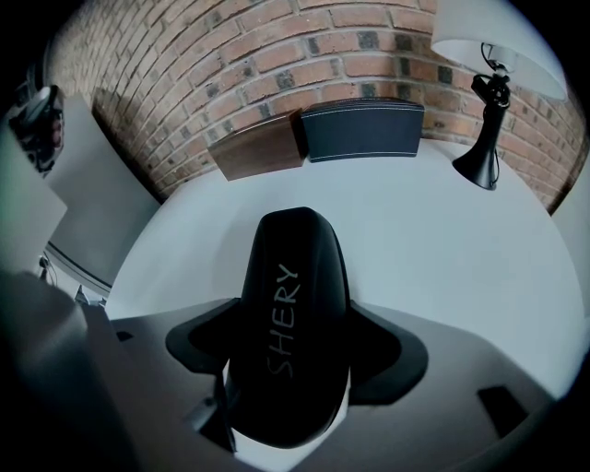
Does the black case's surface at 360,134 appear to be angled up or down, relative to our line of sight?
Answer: down
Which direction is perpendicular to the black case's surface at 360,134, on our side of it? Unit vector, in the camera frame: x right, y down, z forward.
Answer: x=-0.17, y=0.85, z=-0.50
